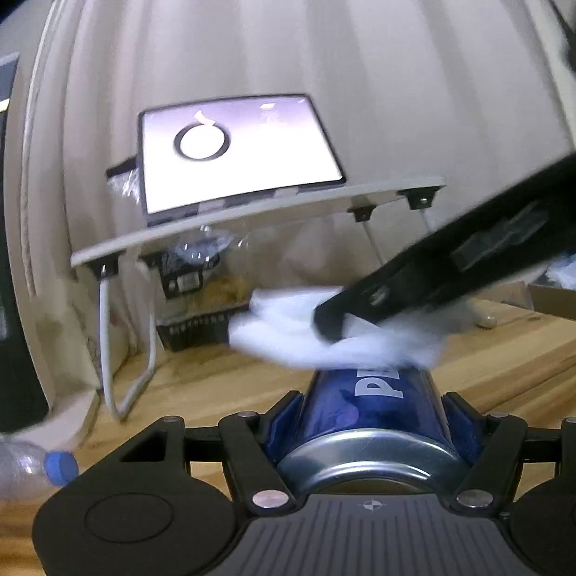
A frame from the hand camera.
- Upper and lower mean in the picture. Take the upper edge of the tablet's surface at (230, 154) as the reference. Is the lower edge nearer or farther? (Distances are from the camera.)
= Nearer
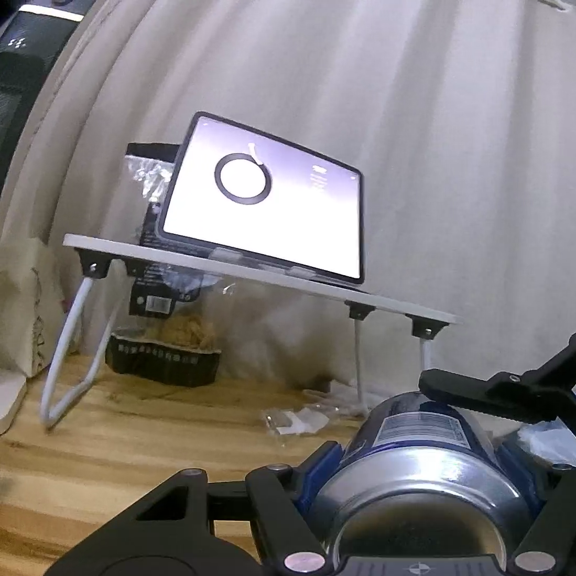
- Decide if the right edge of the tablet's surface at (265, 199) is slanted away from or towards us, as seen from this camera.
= Away from us
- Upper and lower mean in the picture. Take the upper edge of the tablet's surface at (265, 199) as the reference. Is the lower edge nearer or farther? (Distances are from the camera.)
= Nearer
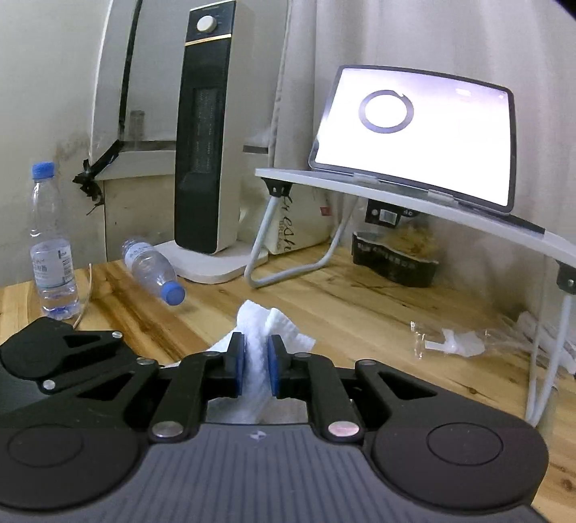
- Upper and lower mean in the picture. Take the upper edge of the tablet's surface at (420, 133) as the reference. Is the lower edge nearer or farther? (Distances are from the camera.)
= Nearer
